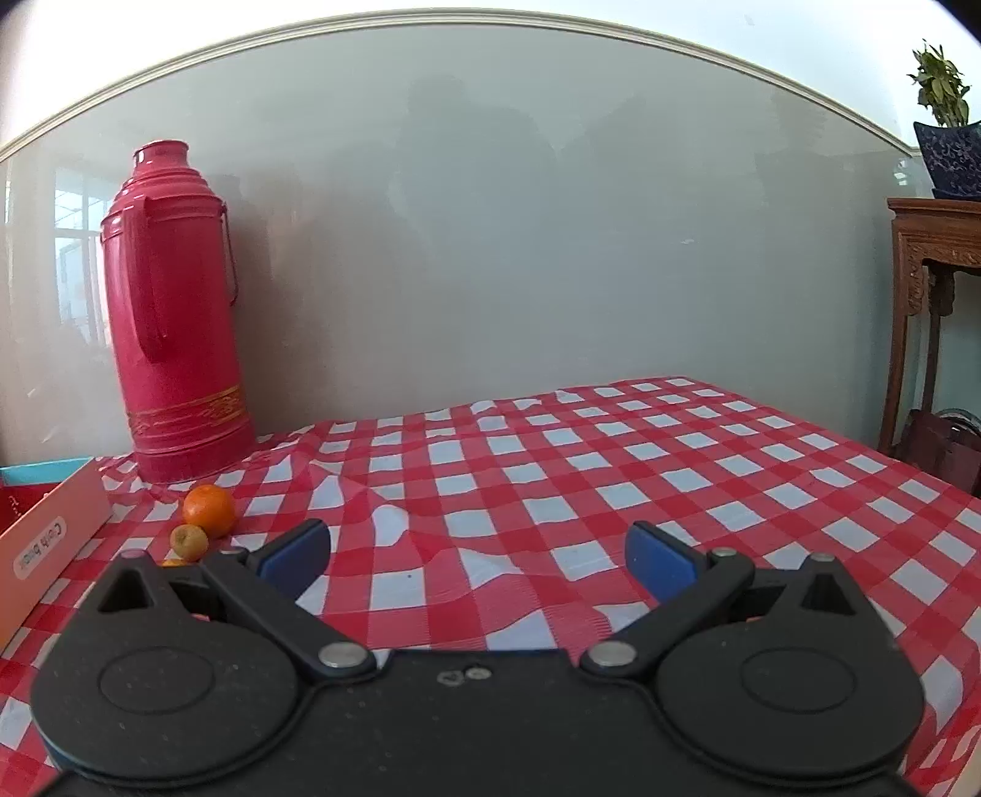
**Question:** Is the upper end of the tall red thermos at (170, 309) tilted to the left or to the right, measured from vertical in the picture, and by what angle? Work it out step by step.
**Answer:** Ends: upper (163, 139); lower (205, 476)
Result: left by 7°

